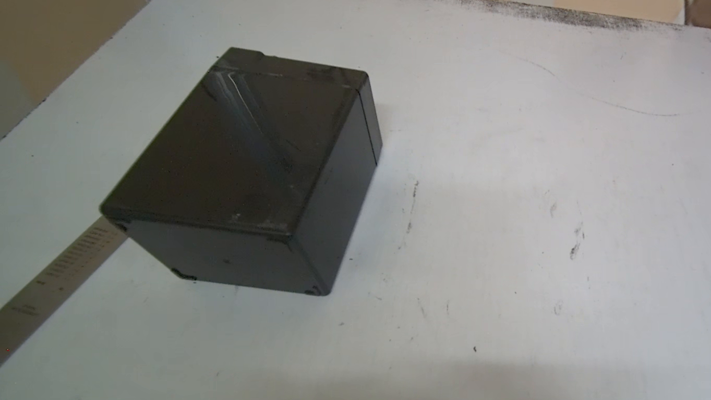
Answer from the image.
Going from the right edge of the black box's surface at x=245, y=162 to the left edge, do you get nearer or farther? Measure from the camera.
Farther.
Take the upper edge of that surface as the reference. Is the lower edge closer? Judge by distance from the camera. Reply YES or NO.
YES
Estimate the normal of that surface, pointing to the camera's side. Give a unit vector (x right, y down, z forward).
[-0.20, -0.68, -0.71]
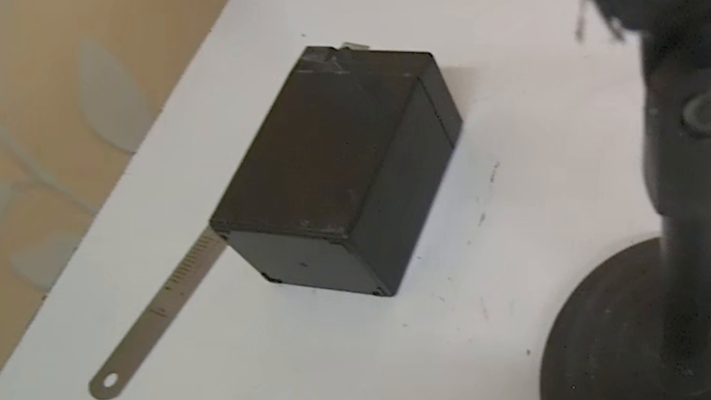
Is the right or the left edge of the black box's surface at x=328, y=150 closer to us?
Right.
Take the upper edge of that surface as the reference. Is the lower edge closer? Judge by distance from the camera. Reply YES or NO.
YES
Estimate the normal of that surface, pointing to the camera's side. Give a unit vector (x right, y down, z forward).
[-0.47, -0.58, -0.66]
